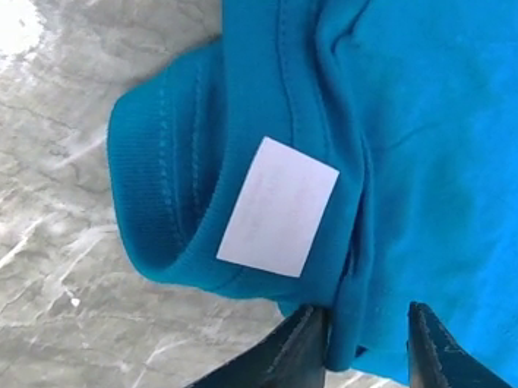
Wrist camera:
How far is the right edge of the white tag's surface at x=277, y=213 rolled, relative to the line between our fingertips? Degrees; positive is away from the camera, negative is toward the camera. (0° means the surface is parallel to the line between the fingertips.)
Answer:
31
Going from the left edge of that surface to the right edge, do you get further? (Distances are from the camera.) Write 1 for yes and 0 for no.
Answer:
1
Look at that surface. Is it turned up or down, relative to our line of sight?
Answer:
Down
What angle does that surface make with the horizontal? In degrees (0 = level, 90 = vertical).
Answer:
16°
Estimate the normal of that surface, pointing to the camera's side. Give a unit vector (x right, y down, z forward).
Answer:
(0.33, 0.35, -0.88)
